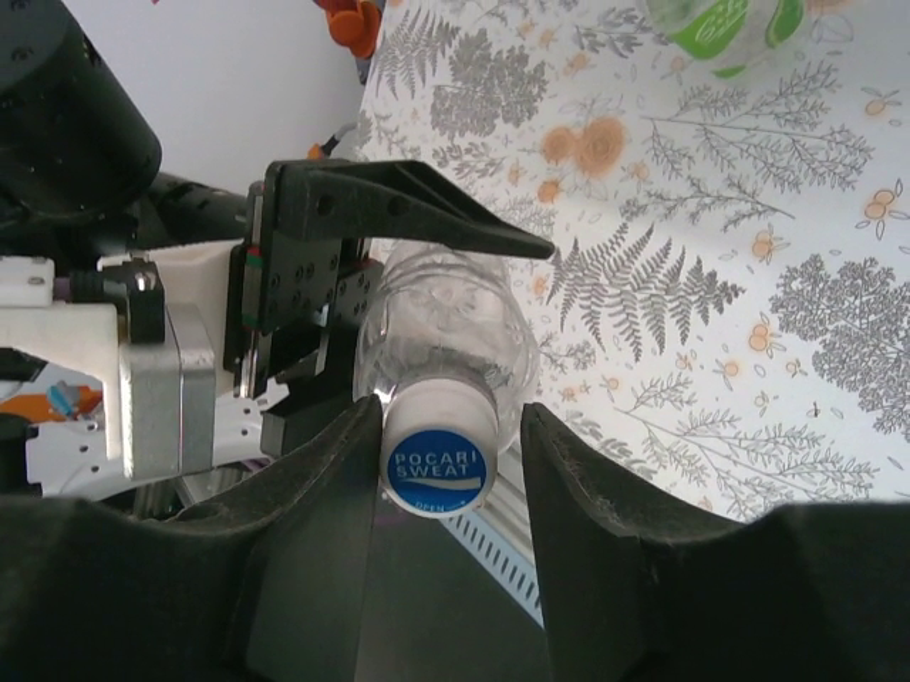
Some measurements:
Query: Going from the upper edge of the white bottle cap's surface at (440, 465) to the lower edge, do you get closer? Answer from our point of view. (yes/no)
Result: no
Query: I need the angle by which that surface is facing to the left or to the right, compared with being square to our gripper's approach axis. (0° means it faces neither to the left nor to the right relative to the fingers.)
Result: 2 degrees to the left
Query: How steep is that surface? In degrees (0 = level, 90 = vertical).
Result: 47 degrees
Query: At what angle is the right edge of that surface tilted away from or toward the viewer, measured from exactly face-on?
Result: 4 degrees toward the viewer
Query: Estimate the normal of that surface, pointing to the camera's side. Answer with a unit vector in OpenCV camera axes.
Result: x=-0.03, y=0.25, z=-0.97
